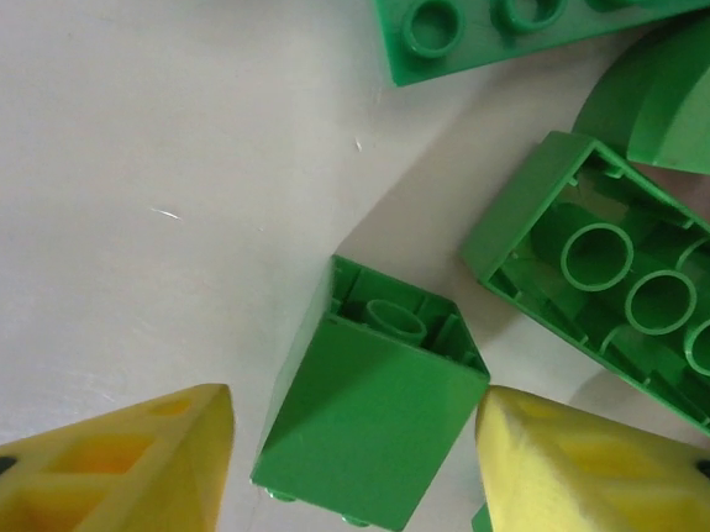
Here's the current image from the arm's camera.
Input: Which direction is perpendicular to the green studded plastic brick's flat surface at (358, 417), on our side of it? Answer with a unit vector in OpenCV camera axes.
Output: [-0.04, 0.33, -0.94]
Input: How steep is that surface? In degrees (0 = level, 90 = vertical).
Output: 2 deg
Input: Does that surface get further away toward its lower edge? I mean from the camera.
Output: yes
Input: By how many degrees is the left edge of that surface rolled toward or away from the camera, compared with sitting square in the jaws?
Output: away from the camera by 2 deg
